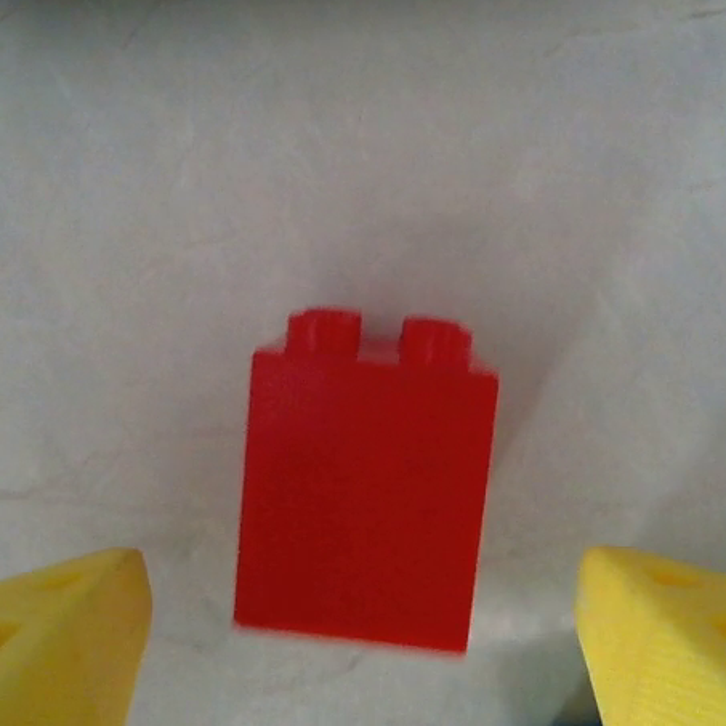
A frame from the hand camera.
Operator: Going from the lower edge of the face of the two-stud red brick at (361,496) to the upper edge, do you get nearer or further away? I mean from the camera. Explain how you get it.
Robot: Normal (right, down, forward): [-0.05, 0.14, -0.99]
Result: Nearer
